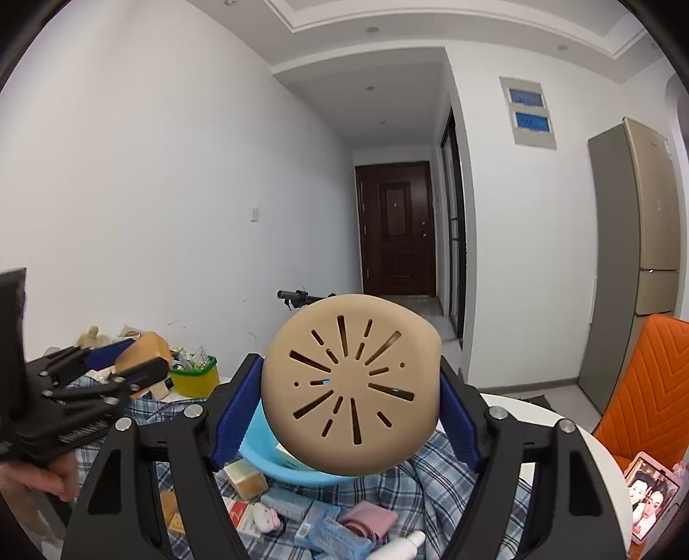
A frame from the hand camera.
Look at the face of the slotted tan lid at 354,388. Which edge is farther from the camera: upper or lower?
Upper.
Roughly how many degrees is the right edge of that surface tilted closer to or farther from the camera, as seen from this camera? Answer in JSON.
{"direction": "closer", "degrees": 6}
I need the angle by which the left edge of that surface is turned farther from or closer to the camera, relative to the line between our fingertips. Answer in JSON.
{"direction": "farther", "degrees": 9}
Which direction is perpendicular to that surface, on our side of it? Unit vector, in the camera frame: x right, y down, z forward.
[-0.14, -0.52, -0.84]
